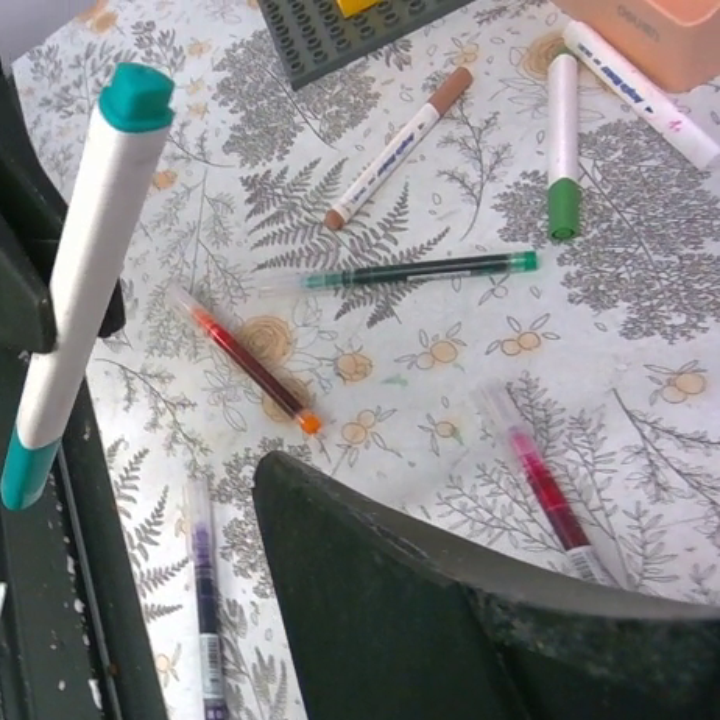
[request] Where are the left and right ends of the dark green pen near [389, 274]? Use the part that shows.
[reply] [262, 286] and [538, 260]
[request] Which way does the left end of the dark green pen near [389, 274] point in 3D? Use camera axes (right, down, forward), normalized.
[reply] x=-0.98, y=0.03, z=0.20
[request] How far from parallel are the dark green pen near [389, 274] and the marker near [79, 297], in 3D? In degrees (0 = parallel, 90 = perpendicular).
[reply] 53 deg
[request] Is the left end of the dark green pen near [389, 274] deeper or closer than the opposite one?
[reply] Deeper
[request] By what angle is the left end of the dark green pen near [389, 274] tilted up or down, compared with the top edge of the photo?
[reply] Down by 6 deg
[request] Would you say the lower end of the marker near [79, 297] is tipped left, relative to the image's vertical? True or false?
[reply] True
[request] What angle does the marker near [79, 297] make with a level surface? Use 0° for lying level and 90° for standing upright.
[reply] 45 deg
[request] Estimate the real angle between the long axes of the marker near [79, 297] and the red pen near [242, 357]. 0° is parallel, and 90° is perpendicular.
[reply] 81 deg
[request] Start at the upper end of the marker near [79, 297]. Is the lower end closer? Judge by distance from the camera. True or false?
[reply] False
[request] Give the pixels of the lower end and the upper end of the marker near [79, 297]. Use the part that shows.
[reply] [15, 510] and [148, 67]
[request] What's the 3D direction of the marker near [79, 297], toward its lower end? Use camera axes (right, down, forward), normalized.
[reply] x=-0.48, y=0.69, z=0.54
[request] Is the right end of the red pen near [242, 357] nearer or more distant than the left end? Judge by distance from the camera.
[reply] Nearer
